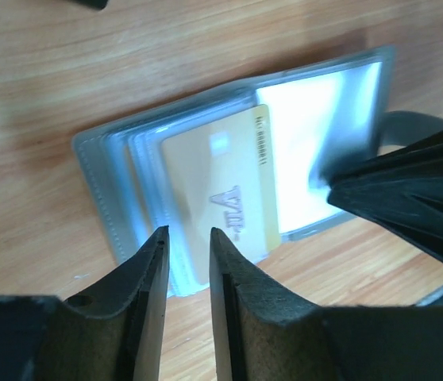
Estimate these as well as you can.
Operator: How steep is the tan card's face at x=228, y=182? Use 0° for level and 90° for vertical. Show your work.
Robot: Normal (right, down, forward): x=0.49, y=0.39, z=-0.78
Up: x=0.48, y=0.39, z=-0.79
Result: 1 deg
